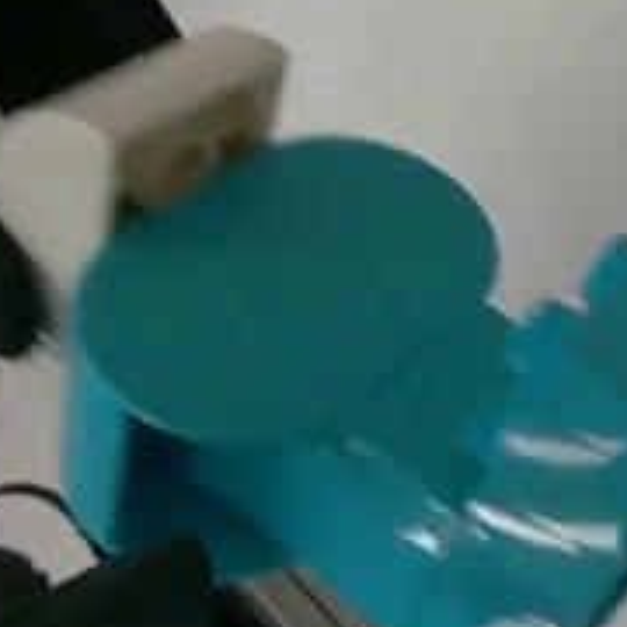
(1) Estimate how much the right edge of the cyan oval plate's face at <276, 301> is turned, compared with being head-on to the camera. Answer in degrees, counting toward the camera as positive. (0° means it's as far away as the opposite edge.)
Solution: -3
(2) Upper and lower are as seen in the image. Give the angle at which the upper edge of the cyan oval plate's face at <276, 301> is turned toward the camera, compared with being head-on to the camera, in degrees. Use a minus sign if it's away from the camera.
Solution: -42
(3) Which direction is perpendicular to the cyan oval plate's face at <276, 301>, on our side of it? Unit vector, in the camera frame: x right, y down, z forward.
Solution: [0.05, -0.67, -0.74]
